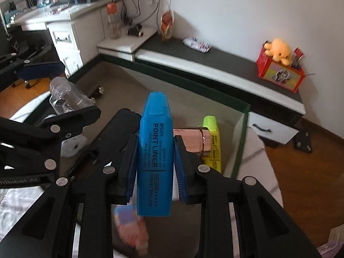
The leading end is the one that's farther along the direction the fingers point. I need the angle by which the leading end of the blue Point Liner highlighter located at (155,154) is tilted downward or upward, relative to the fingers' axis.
37 degrees up
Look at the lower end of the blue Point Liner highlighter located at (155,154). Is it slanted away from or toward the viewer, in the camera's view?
toward
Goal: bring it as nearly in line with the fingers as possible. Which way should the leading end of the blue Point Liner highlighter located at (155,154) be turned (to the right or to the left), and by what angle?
turn it 1 degree left
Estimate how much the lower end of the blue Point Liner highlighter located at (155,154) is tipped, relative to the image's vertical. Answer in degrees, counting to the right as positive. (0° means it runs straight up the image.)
-1
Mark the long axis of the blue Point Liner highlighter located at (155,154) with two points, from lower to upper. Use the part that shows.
(154,216) and (156,91)
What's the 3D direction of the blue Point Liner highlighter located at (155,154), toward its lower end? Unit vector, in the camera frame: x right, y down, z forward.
x=0.04, y=0.88, z=-0.48
